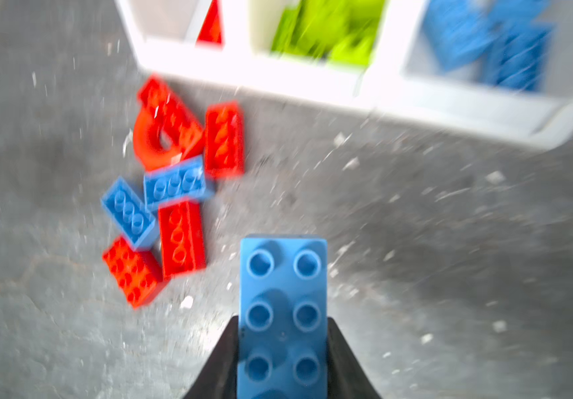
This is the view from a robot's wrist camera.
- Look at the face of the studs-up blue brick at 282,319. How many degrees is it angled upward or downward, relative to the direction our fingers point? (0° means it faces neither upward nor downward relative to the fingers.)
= 32 degrees upward
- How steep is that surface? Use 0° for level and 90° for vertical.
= 12 degrees
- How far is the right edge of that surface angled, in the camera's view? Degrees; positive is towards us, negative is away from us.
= 1
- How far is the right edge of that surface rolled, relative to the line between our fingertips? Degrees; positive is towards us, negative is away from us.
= 1
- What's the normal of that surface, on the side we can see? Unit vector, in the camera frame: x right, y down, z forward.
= (0.00, -0.08, -1.00)
